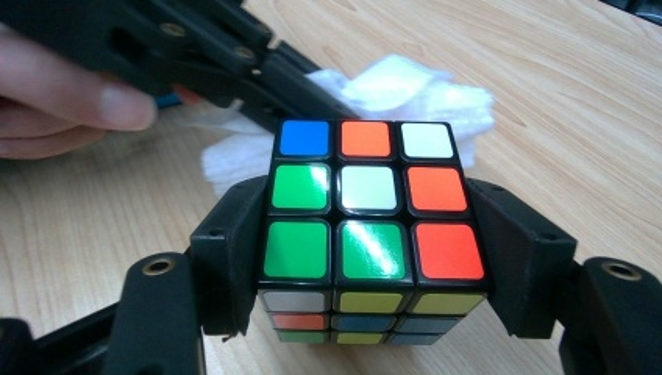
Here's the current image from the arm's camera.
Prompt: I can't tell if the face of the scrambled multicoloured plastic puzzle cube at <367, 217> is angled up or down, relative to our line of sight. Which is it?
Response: up

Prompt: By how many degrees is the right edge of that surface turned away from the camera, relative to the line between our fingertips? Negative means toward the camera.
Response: 0

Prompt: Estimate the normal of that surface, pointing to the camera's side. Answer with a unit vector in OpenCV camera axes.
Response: [0.01, -0.59, -0.81]

